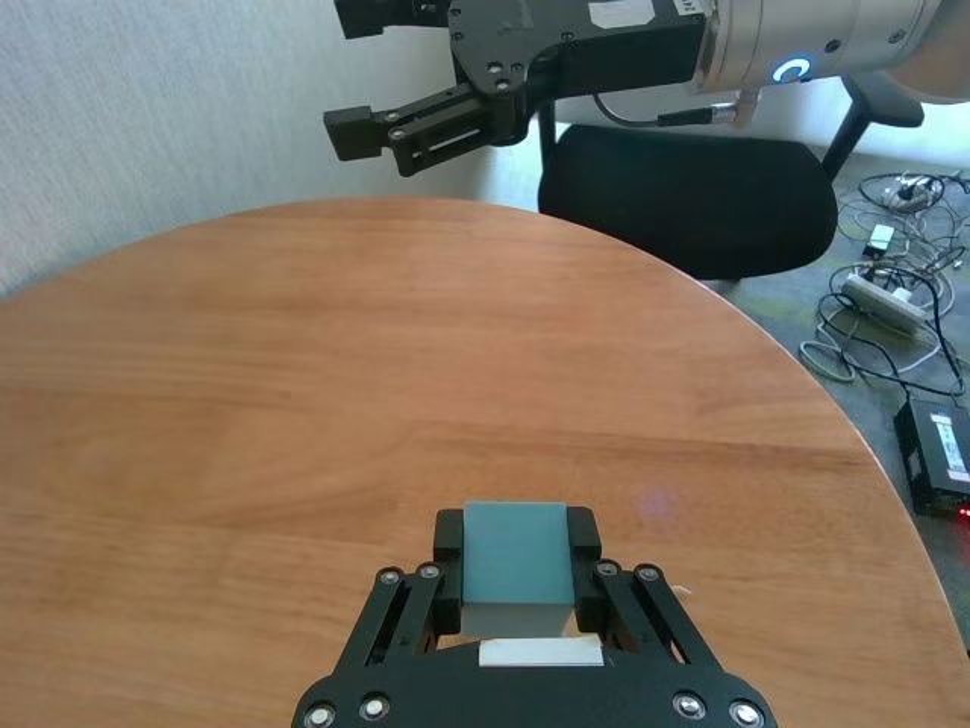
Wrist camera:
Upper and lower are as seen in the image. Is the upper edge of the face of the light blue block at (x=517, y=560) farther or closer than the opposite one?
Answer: farther
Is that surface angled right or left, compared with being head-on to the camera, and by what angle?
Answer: 0°
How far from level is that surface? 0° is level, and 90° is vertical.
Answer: 5°
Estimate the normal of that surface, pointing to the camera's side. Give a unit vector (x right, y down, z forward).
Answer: [-0.04, -0.76, -0.65]
